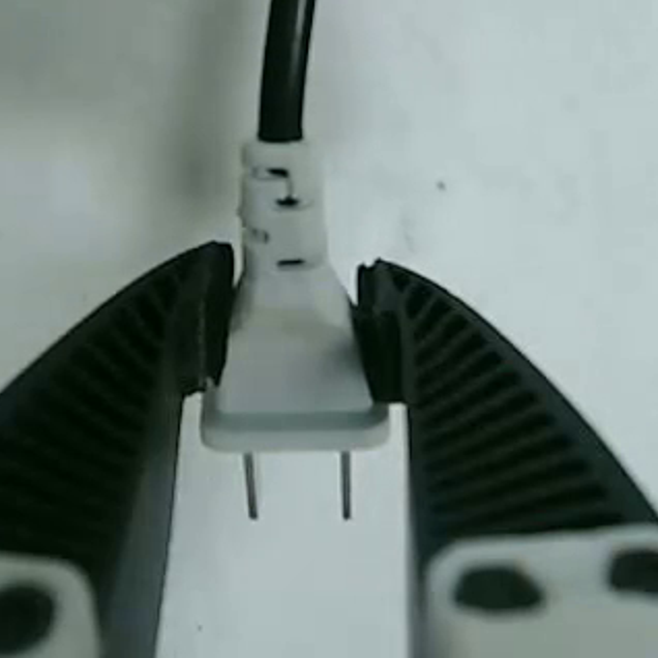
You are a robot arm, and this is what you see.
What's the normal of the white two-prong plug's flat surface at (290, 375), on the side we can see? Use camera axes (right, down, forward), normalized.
[-0.02, -0.05, -1.00]
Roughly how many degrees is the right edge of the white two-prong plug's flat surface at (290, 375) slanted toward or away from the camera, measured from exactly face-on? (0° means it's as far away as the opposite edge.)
toward the camera by 3 degrees
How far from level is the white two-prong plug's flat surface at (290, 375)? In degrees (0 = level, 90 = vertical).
42 degrees
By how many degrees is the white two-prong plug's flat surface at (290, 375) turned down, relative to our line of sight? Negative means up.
0
